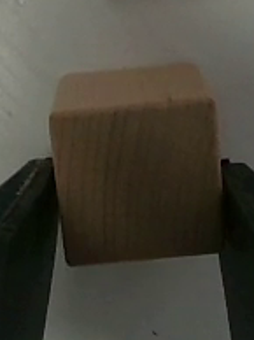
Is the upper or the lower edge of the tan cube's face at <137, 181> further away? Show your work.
Normal (right, down, forward): x=-0.03, y=0.35, z=-0.94
Result: lower

